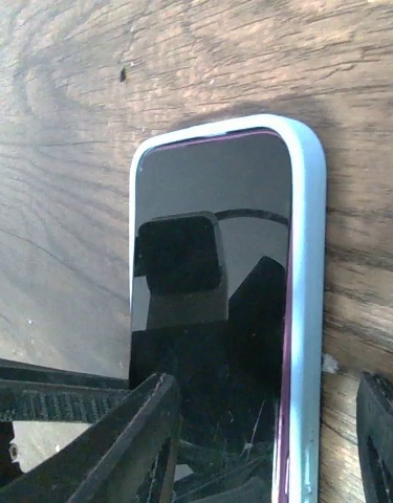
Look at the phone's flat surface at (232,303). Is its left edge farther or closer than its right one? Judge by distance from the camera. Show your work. Normal (right, down, forward): x=-0.77, y=0.02, z=-0.64
Result: farther
